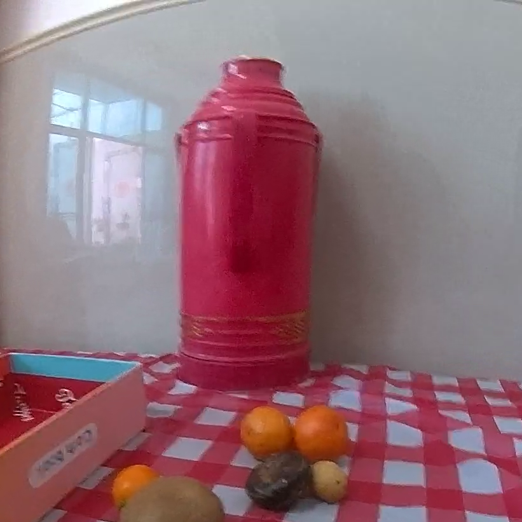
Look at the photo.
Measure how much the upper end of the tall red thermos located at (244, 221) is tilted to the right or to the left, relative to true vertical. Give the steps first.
Ends: upper (254, 56); lower (241, 389)
Axis, lower to upper (right, down, forward): [0.02, -1.00, -0.10]
Up: [0.01, -1.00, -0.08]
Result: right by 1 degree
